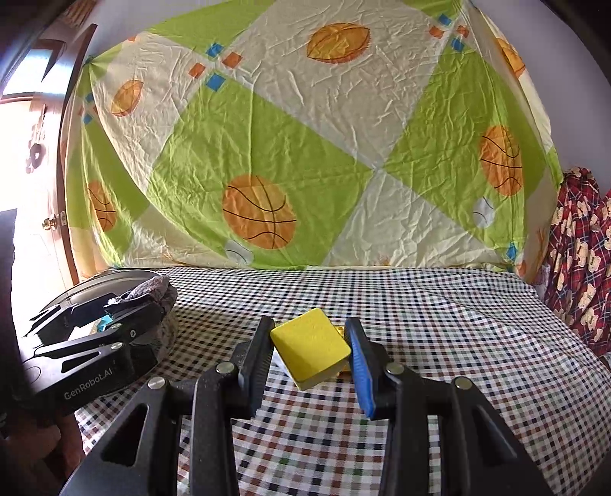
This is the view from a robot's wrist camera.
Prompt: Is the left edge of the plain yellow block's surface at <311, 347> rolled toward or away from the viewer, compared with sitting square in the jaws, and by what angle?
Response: away by 4 deg

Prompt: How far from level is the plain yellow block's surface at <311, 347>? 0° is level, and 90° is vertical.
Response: 33 deg

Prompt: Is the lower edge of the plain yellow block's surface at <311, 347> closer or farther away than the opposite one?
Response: closer

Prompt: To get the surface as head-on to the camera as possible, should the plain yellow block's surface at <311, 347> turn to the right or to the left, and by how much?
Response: turn it right by 3 deg

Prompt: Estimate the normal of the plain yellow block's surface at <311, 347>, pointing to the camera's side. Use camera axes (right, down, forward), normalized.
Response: [-0.08, -0.66, -0.74]

